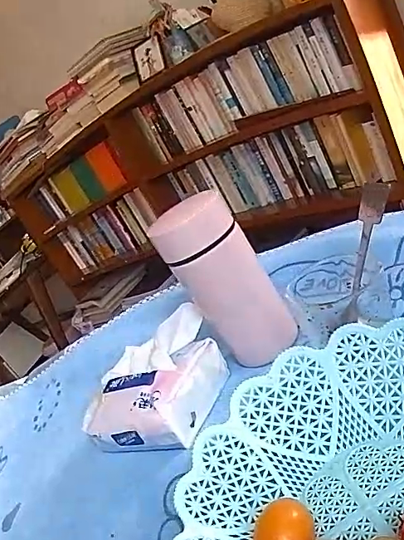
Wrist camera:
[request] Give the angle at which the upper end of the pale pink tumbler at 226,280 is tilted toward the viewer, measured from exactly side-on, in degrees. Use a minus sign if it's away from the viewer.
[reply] 26
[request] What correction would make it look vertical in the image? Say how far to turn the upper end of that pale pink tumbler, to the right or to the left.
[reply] Turn it to the right by 32 degrees.
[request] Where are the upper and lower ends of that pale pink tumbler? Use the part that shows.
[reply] 178,203 and 275,359
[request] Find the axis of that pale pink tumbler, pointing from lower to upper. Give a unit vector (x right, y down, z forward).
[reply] (-0.51, -0.78, -0.38)
